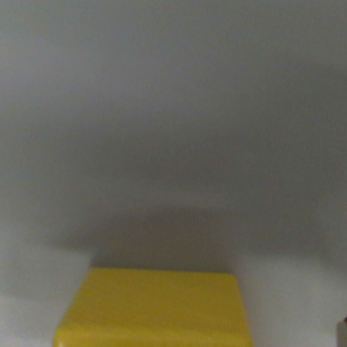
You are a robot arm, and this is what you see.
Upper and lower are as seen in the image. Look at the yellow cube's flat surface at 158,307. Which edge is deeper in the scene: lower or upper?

Upper.

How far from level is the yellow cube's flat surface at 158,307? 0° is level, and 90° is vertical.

88°.

